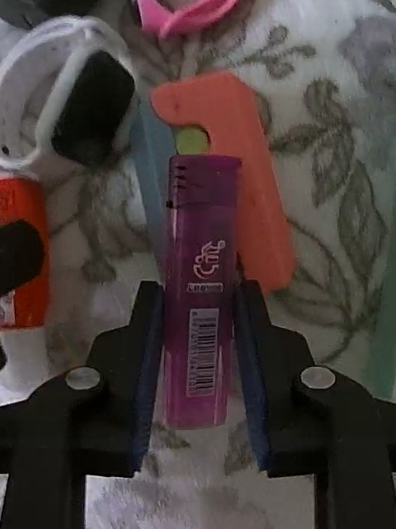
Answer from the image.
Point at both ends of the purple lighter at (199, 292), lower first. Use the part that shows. (195, 428) and (203, 154)
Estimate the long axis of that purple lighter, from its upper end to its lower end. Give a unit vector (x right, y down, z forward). (-0.03, 0.99, 0.15)
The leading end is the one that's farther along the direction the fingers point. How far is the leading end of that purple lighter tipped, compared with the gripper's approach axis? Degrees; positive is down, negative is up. -73
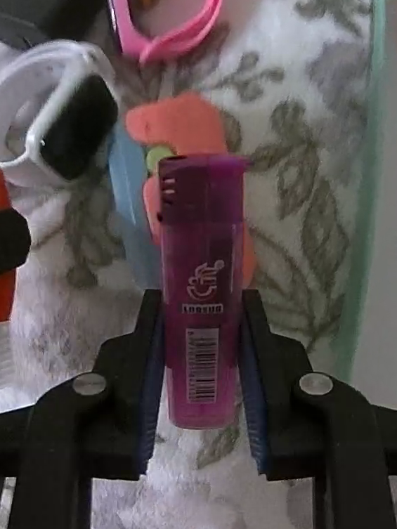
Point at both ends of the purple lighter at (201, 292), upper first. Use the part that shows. (203, 154) and (199, 428)
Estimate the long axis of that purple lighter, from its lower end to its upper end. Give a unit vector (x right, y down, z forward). (0.01, -0.90, -0.43)
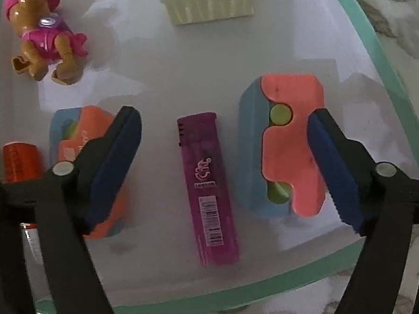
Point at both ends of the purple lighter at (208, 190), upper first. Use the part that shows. (196, 113) and (221, 266)
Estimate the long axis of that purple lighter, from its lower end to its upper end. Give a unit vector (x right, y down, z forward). (-0.14, -0.99, 0.07)
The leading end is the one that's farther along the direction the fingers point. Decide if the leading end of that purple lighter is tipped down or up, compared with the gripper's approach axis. up
